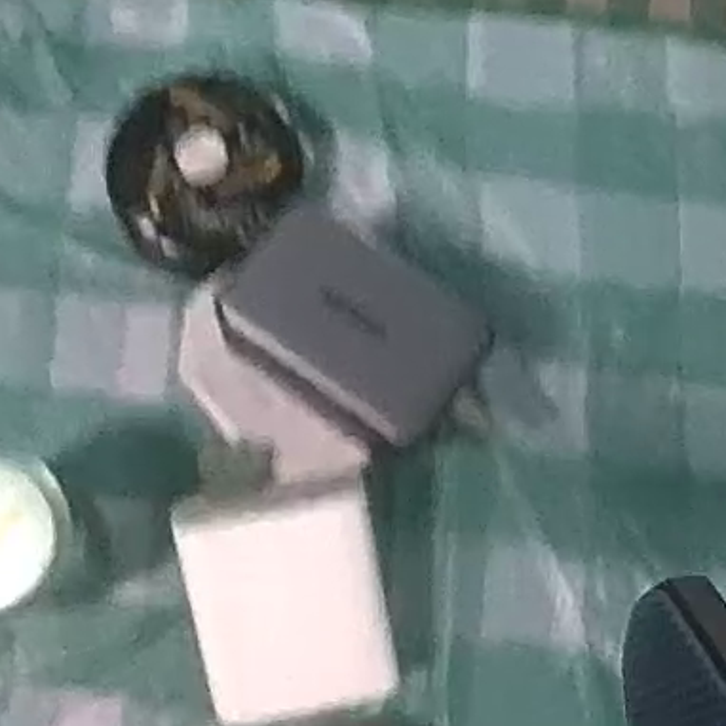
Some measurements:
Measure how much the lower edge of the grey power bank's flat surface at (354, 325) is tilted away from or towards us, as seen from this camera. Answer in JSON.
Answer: {"direction": "towards", "degrees": 16}
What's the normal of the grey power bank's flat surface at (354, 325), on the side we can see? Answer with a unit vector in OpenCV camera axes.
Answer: [0.07, -0.24, -0.97]
